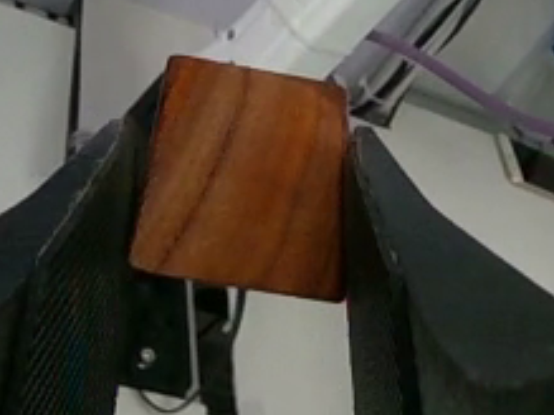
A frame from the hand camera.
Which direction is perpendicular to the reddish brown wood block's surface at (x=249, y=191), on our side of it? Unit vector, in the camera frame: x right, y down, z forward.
(0.17, -0.54, -0.82)
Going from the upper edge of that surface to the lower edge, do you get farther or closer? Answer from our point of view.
Closer.
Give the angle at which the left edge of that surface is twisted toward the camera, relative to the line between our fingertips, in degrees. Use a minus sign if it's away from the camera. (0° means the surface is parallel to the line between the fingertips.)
10
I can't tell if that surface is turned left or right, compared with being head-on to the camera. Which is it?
Right.
